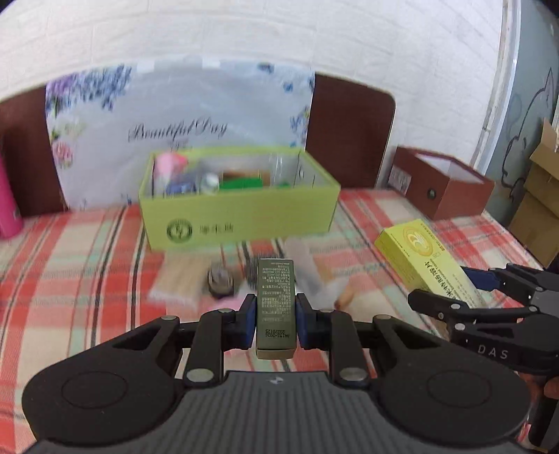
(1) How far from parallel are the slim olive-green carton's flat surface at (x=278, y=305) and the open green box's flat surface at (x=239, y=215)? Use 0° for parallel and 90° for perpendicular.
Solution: 84 degrees
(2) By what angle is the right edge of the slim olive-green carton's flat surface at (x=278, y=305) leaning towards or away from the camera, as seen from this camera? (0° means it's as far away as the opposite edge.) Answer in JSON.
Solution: {"direction": "away", "degrees": 3}
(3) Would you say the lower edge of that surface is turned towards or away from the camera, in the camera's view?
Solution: Towards
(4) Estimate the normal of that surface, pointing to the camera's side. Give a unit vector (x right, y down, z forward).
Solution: [0.05, -0.68, -0.73]
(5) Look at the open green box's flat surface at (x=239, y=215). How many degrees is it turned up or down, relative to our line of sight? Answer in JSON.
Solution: {"direction": "down", "degrees": 37}
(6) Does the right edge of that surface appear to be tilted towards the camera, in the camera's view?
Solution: No
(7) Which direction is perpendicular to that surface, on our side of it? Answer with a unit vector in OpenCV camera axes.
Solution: [0.30, 0.63, -0.72]
